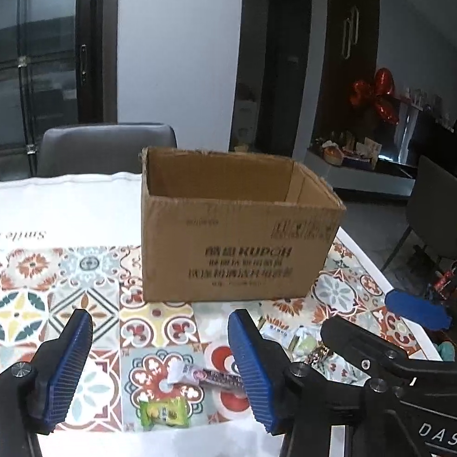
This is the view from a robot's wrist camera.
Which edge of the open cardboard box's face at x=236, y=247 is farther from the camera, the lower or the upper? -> the lower edge
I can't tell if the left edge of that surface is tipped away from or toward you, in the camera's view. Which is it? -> toward me
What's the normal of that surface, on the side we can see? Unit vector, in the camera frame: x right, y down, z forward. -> x=0.21, y=0.59, z=-0.78
